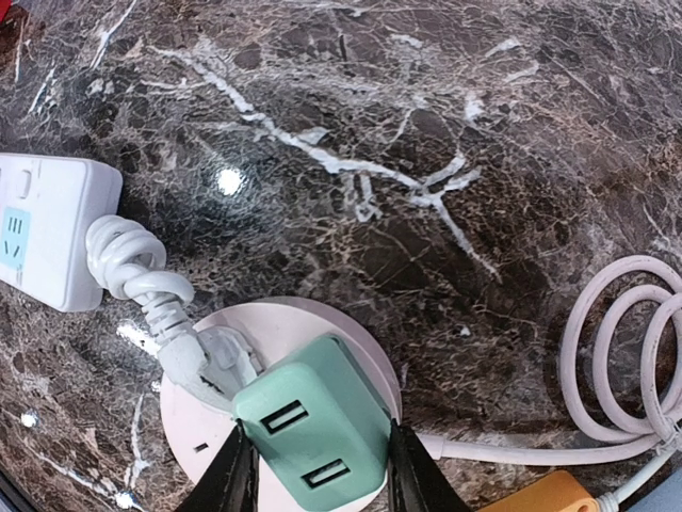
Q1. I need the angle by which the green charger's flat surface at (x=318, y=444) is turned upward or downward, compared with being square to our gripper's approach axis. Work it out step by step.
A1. Normal (right, down, forward): (-0.03, -0.08, -1.00)
Fingers: (-0.02, -0.43, 0.90)
Result: up by 30 deg

